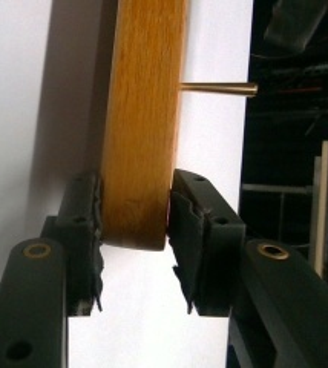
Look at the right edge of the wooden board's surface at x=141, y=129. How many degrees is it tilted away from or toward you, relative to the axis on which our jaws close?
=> 1° away from me
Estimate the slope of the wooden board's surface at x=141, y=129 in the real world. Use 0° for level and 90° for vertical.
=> 56°
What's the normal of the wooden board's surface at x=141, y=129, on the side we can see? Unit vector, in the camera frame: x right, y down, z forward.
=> [0.20, 0.05, -0.98]
